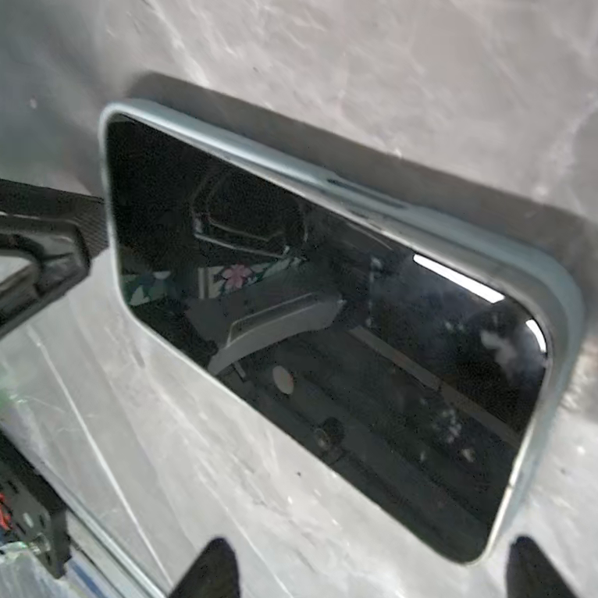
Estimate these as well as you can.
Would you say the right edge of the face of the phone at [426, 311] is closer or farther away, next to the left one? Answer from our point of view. closer
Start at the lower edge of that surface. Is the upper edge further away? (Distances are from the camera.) no
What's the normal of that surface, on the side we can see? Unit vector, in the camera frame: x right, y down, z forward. x=-0.63, y=0.26, z=-0.74
